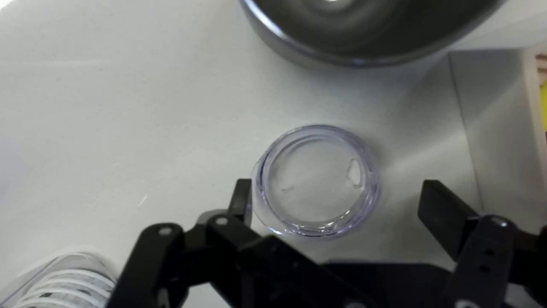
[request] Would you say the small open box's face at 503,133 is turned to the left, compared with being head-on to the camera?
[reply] Yes.
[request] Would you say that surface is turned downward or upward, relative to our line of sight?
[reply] Down.
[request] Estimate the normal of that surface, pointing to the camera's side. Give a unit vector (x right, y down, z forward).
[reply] [-0.93, 0.34, 0.15]
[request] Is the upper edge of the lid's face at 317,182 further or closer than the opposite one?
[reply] Closer.
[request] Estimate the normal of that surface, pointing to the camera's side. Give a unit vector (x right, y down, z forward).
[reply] [-0.06, 0.29, -0.96]
